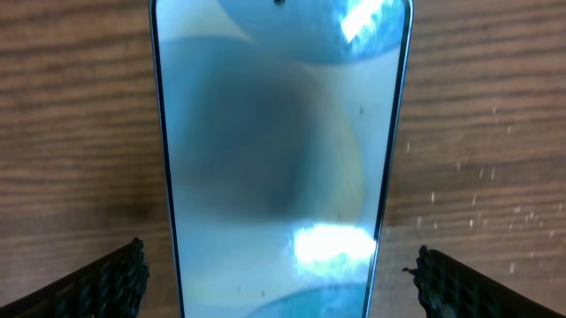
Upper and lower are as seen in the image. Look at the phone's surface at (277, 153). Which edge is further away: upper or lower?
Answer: The lower edge.
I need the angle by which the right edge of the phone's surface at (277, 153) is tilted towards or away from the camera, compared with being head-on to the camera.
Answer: 2 deg towards the camera.
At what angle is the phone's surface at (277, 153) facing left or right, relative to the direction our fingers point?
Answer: 0 deg.
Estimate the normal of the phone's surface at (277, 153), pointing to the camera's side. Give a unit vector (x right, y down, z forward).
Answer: [-0.01, 0.29, -0.96]
